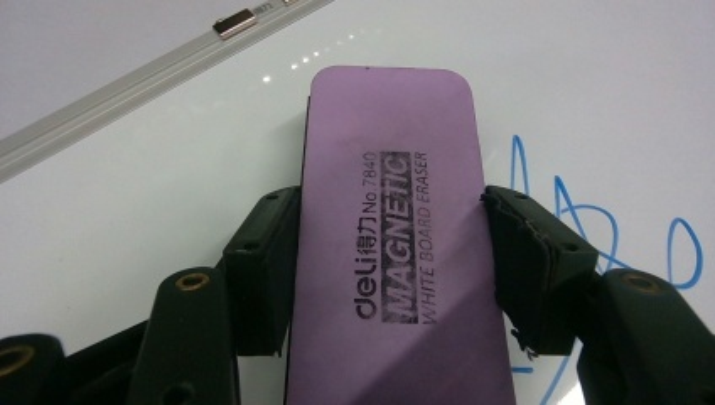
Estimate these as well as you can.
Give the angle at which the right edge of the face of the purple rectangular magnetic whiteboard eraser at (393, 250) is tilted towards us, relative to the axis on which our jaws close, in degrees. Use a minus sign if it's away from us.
-2

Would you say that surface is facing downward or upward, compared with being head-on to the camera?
Upward.

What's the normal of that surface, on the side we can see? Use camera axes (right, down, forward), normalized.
[0.04, -0.38, -0.92]

